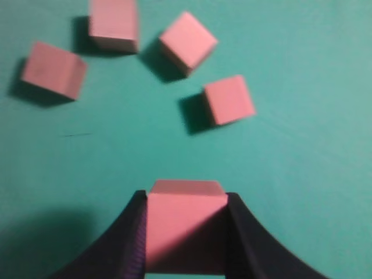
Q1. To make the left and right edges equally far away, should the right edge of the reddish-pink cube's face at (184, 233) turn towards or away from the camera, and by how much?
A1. Turn it 1 deg towards the camera

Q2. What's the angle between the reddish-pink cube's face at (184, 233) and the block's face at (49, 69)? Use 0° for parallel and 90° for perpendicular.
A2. 5 deg

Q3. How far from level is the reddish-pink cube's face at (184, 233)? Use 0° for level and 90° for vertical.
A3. 6 deg

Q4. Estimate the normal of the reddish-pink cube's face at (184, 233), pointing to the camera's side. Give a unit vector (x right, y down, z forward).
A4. x=0.03, y=0.05, z=-1.00

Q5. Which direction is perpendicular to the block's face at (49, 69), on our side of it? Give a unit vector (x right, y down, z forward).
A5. x=0.02, y=-0.04, z=-1.00

